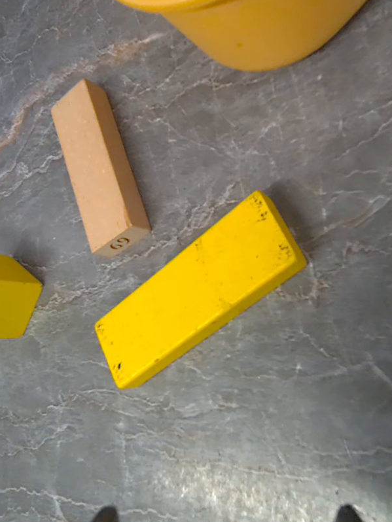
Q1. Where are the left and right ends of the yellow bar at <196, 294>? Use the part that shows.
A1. <103, 366> and <287, 224>

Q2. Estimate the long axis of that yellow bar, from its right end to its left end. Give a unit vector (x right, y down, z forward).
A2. (-0.75, 0.57, 0.35)

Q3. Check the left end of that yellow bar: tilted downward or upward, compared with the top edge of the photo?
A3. down

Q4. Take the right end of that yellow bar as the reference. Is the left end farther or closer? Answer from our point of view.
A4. farther

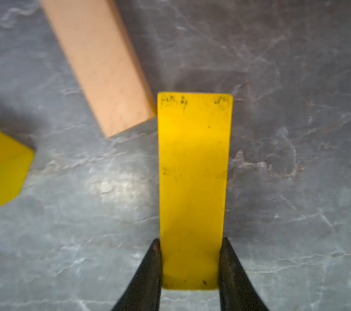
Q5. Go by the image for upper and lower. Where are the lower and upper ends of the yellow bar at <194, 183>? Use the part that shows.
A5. <190, 290> and <197, 92>

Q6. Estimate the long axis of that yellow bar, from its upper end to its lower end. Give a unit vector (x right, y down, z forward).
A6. (-0.01, 0.97, 0.24)

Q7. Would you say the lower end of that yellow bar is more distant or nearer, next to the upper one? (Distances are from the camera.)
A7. more distant

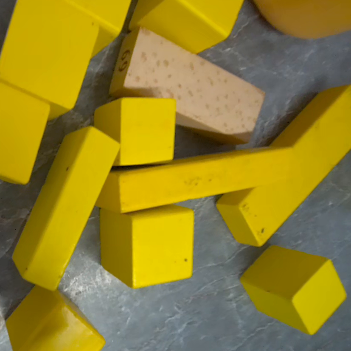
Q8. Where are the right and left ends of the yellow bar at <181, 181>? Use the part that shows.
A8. <294, 160> and <95, 197>

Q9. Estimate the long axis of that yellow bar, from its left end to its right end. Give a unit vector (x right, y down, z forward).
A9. (0.77, -0.12, 0.63)

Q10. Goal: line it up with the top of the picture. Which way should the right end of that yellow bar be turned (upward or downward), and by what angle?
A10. turn it 11° down

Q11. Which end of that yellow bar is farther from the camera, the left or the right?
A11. right

